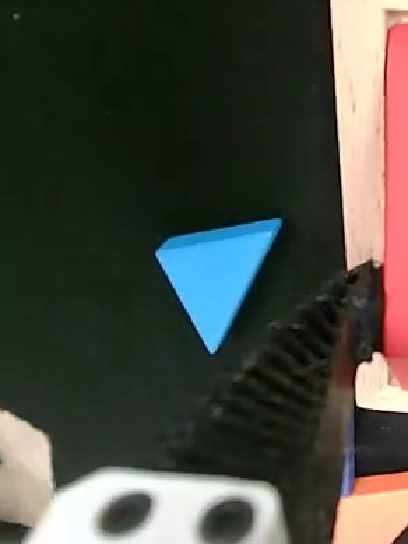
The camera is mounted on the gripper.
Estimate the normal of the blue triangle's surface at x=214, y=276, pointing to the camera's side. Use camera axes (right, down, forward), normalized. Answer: x=-0.32, y=0.56, z=-0.76
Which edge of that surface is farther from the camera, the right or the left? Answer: left
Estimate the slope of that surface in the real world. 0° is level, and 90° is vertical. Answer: 1 deg
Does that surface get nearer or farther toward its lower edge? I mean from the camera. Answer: farther
